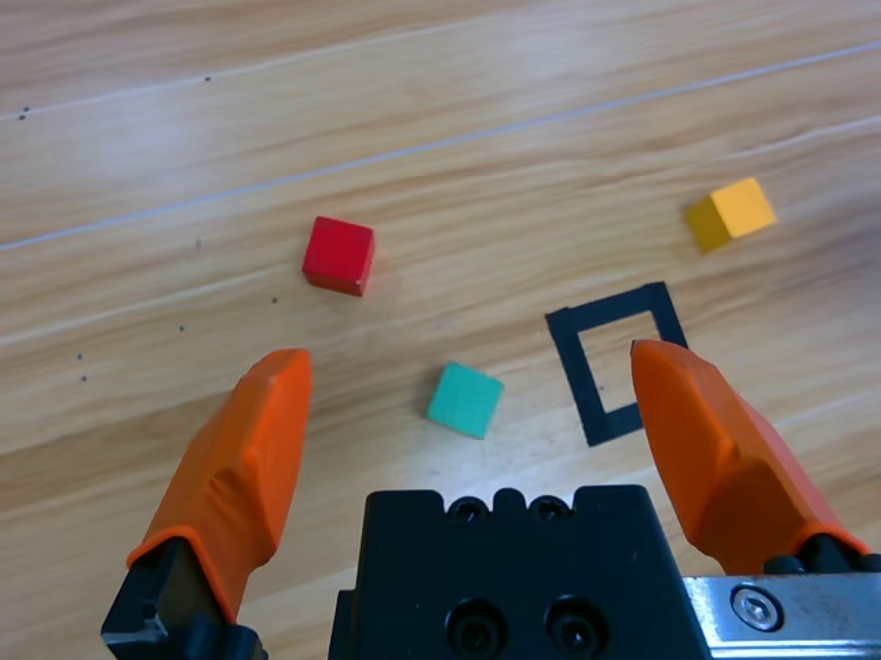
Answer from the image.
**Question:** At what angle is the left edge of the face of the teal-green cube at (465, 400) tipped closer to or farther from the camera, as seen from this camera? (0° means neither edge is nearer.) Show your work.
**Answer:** Normal (right, down, forward): [0.09, -0.19, -0.98]
Result: Closer to the camera by 8 degrees.

